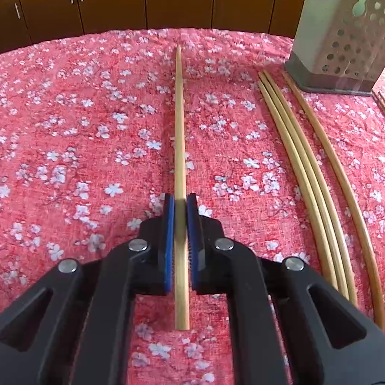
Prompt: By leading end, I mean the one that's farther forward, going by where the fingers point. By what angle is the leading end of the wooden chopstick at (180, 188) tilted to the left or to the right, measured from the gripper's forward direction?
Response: left by 1°

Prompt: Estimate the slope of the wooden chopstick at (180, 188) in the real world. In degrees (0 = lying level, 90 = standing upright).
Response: 0°

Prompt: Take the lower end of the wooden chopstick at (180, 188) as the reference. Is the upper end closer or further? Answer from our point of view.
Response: further

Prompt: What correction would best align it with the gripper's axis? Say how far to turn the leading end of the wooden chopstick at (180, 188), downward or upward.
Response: turn it down by 36°

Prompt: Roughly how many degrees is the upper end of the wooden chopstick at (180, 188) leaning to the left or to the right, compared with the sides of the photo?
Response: left by 1°

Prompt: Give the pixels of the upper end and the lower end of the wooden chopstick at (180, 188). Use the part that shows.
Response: (178, 45) and (182, 330)

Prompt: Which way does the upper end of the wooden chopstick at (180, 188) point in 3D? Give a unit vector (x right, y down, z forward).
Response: x=-0.04, y=-0.89, z=0.46

